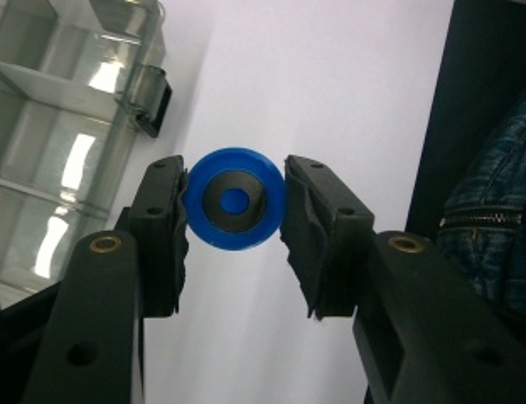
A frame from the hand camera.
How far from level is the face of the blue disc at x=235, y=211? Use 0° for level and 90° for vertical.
12°
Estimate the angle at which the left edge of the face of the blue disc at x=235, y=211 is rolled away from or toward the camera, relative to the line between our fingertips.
1° toward
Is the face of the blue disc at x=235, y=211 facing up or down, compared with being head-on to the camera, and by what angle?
5° down
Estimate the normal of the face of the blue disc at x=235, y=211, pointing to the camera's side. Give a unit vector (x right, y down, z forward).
(0.16, 0.06, -0.99)
